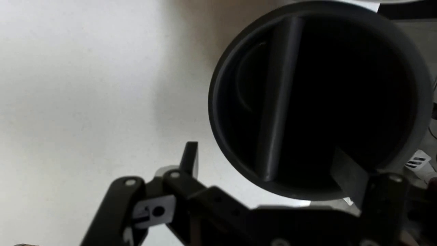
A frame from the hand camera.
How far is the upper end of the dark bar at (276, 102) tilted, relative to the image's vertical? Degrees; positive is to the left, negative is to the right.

-9

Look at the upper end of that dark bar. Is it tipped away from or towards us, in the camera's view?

towards

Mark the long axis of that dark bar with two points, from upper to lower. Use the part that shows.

(289, 16) and (265, 181)

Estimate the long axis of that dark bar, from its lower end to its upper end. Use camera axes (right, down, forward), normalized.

(0.06, -0.93, -0.35)

